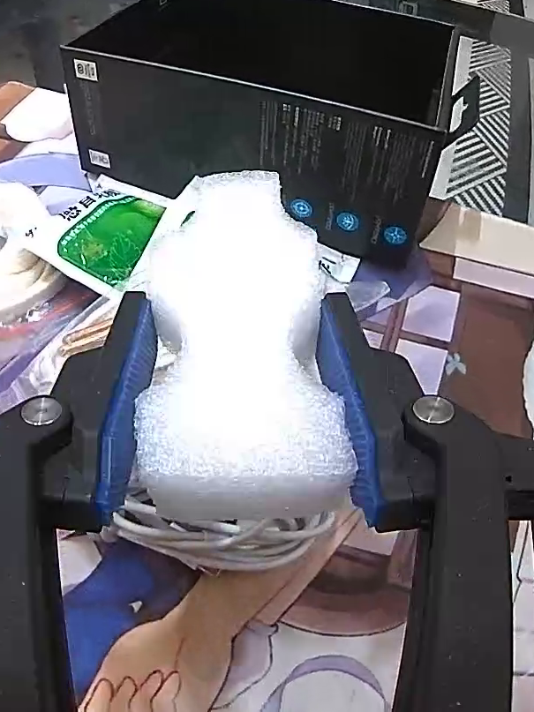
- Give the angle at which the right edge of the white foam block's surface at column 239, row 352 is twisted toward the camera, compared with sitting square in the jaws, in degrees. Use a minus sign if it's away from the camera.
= 6
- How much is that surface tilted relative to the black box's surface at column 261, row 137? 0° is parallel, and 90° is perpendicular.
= 88°
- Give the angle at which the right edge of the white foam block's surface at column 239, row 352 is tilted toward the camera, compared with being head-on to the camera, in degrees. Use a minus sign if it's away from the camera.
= 7
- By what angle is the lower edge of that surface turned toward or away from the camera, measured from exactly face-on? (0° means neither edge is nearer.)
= 39° toward the camera
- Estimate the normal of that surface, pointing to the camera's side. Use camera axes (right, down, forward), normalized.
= x=-0.07, y=-0.62, z=-0.78
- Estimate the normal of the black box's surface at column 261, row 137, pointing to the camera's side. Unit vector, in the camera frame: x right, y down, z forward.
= x=-0.36, y=0.77, z=-0.53
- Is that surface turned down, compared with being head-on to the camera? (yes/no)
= Yes
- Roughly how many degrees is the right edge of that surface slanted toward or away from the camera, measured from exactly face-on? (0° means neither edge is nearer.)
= 25° toward the camera
